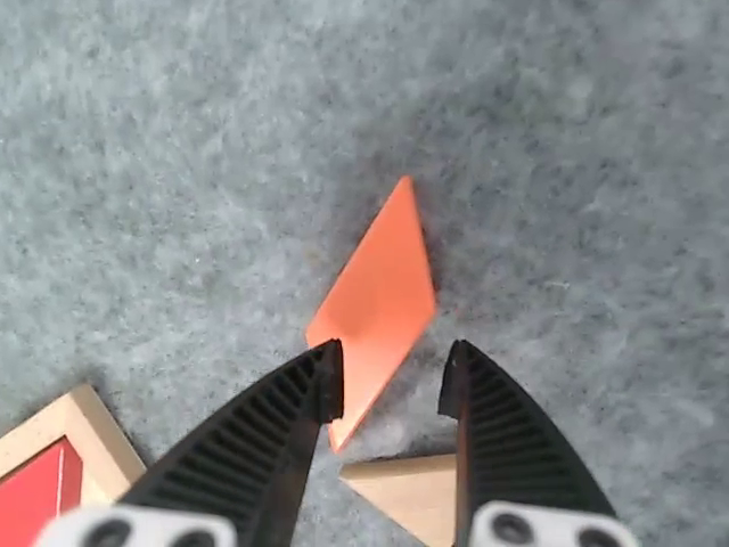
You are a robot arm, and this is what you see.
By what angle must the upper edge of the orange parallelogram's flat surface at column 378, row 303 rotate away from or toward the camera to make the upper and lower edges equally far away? turn it away from the camera by 8 degrees
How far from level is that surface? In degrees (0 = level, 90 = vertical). 5 degrees
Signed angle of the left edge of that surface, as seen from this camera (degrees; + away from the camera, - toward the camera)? 16
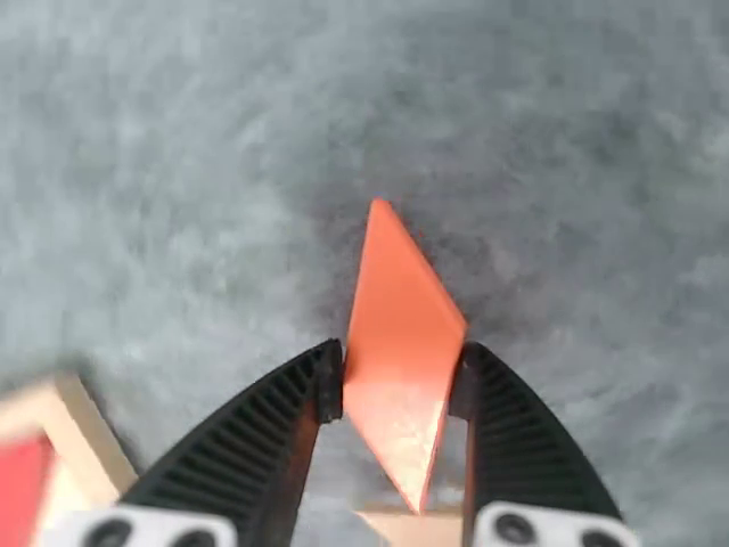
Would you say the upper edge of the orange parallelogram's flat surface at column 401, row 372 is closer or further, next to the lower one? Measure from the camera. closer
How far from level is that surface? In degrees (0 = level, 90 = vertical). 15 degrees
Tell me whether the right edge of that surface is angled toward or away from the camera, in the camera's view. toward the camera
